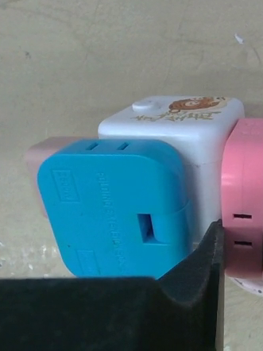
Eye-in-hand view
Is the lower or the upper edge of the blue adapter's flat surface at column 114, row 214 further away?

lower

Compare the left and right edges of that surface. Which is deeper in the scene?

left

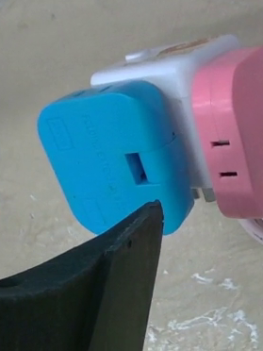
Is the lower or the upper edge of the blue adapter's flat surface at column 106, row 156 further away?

lower

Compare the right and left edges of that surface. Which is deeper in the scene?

left

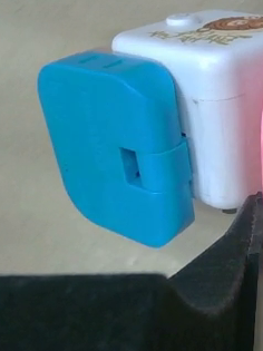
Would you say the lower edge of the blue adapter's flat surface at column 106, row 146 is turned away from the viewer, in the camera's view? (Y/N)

Y

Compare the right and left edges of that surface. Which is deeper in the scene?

left

